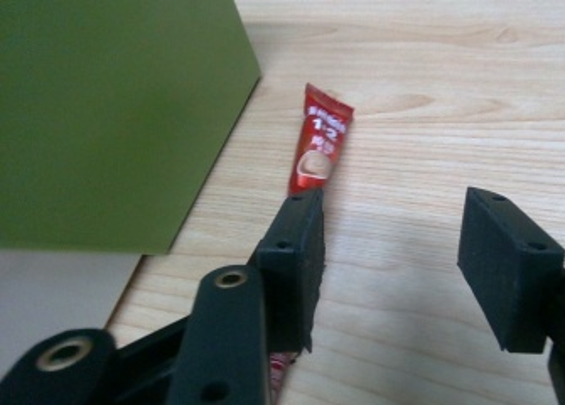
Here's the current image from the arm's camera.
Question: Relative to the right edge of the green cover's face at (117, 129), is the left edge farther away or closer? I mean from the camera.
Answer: closer

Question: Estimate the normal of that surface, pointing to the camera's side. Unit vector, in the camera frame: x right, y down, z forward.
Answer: [0.91, 0.09, -0.40]

